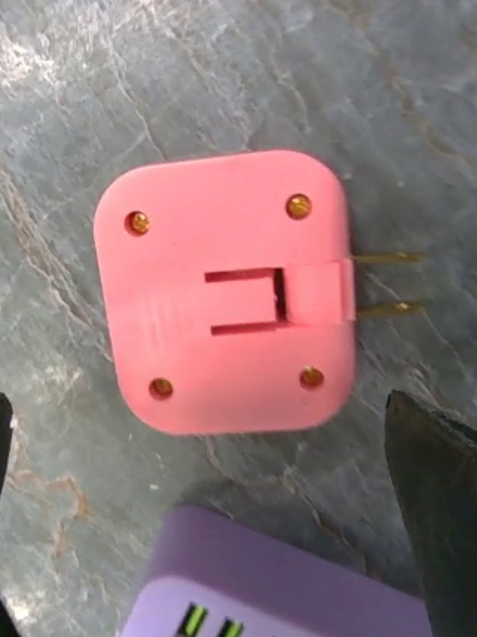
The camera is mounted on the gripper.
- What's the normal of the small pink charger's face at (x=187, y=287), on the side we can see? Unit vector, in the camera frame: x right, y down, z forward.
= (-0.05, 0.27, -0.96)
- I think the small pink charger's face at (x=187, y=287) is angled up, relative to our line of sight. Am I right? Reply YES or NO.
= NO
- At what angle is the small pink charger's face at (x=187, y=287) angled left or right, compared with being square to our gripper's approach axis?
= left by 7°
